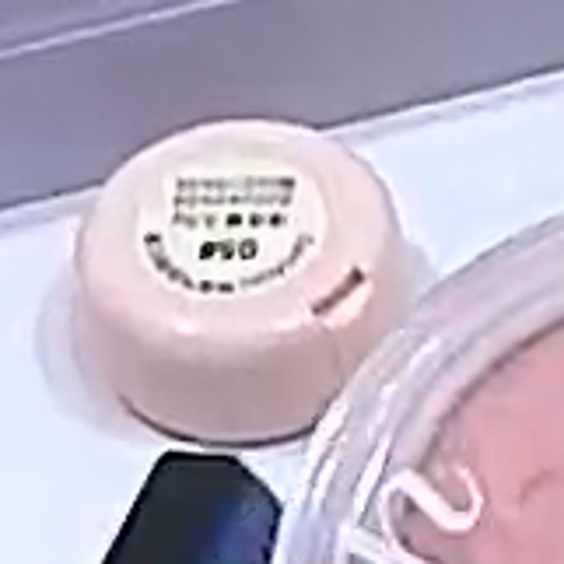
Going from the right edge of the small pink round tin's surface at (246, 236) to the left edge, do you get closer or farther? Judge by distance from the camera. farther
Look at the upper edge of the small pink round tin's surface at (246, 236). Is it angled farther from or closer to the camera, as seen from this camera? farther
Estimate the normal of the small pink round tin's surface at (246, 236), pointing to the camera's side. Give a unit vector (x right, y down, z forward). [-0.14, -0.65, -0.75]
